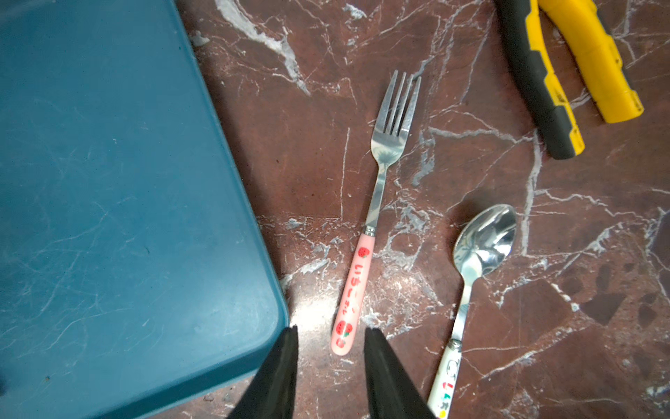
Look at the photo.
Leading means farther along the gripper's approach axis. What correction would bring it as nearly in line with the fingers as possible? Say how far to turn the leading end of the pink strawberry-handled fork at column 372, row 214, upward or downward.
Turn it down by 62°.
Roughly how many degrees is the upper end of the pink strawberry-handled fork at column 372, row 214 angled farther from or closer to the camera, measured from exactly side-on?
Farther by 3°.
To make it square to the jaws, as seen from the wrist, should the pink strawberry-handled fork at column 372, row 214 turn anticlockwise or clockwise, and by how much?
Turn it anticlockwise by 16°.
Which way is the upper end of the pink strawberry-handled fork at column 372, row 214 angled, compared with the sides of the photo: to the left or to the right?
Right.
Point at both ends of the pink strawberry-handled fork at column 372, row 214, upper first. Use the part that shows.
column 406, row 71 and column 338, row 355
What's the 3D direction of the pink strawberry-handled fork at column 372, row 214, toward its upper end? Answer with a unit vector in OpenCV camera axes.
x=0.25, y=-0.97, z=0.02
